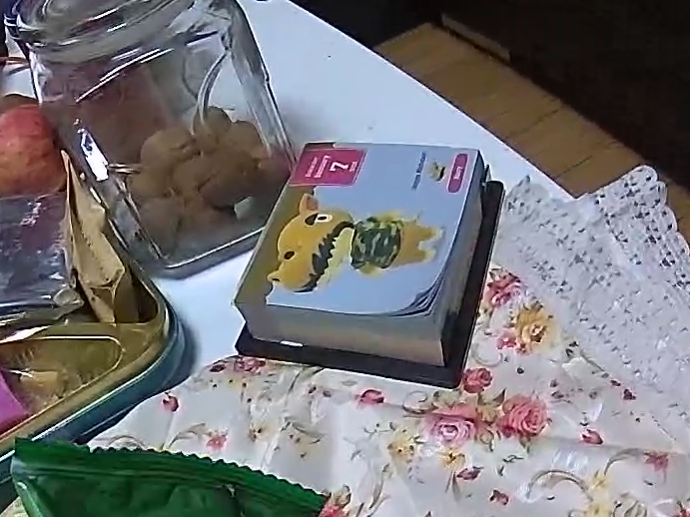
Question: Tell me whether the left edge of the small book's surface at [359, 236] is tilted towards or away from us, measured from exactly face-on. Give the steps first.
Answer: Normal (right, down, forward): [-0.21, -0.68, -0.70]
Result: Away from us

